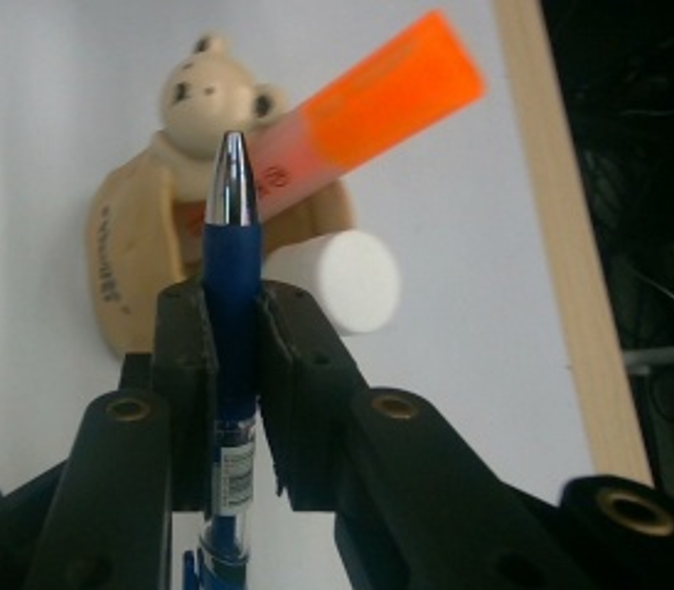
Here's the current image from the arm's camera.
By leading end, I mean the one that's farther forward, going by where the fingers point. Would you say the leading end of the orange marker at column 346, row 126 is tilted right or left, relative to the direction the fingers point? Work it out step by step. Ends: left column 245, row 190; right column 465, row 51
Axis, right to left (right, down, forward): (-0.80, 0.31, 0.52)
Fingers: (-0.27, -0.31, 0.91)
Result: Left
